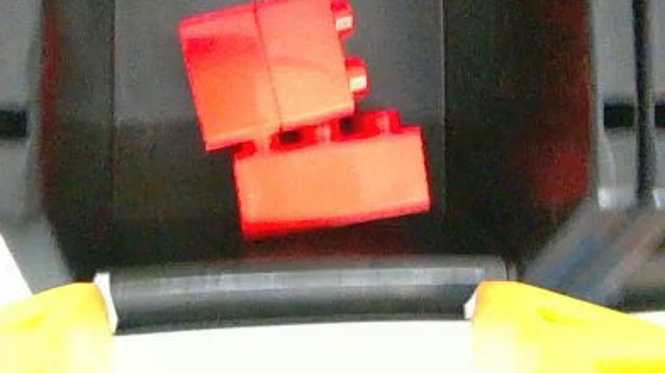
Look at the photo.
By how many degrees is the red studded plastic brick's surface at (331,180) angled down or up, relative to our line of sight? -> Down by 7 degrees.
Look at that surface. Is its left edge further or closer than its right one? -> Closer.
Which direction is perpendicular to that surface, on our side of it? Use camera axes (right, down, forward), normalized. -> [0.17, 0.12, -0.98]
